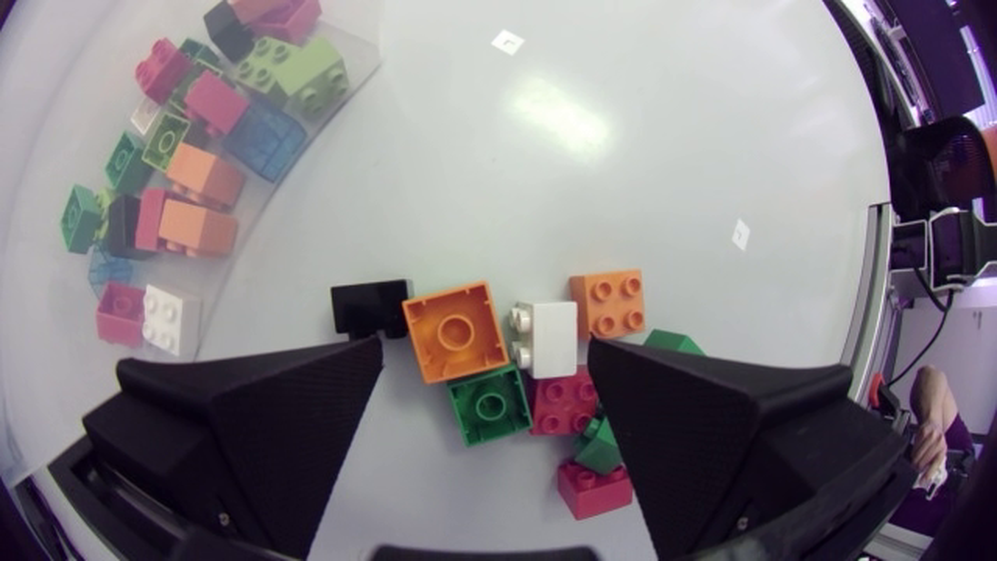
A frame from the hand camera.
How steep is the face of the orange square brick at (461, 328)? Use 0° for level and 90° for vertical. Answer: 5 degrees
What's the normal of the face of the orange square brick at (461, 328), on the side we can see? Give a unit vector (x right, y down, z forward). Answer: [0.10, 0.05, -0.99]
